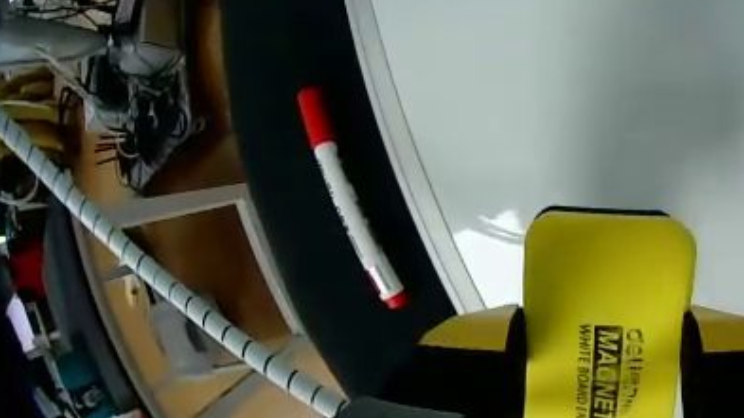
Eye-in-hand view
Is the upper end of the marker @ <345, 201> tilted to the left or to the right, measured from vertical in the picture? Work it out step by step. Ends: upper <305, 88>; lower <399, 308>
Result: Left
